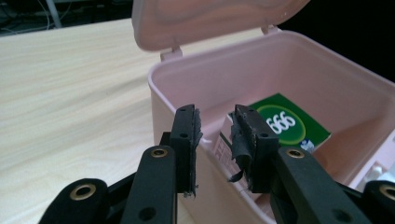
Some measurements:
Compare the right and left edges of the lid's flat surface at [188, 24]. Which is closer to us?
Left.
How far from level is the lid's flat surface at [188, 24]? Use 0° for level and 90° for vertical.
76°.
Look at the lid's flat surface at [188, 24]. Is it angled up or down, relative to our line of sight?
Down.
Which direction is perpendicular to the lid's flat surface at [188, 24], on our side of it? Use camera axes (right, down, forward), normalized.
[0.50, 0.80, -0.34]
